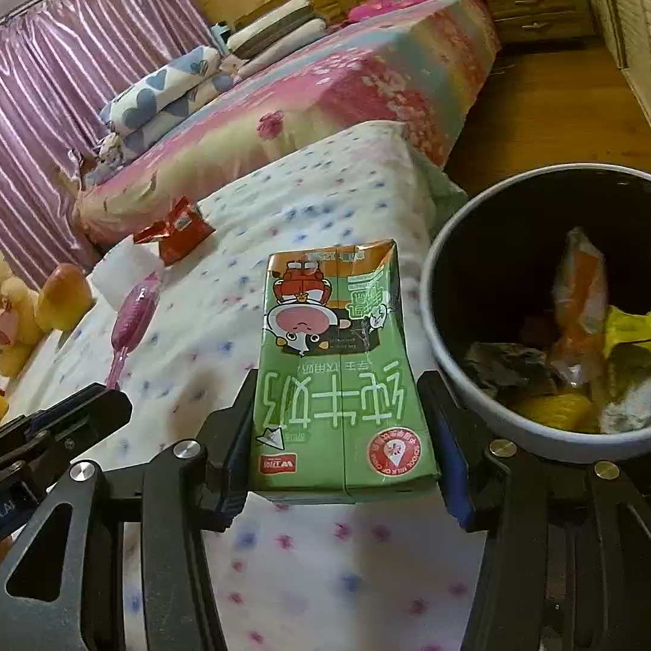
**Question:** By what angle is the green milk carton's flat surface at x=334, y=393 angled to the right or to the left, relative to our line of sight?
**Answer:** Left by 10°.

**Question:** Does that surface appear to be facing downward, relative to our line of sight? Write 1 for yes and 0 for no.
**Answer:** 0

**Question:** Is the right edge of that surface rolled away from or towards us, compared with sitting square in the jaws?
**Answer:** Towards.

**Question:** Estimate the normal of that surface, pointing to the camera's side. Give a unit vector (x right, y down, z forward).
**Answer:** (-0.17, -0.57, -0.81)

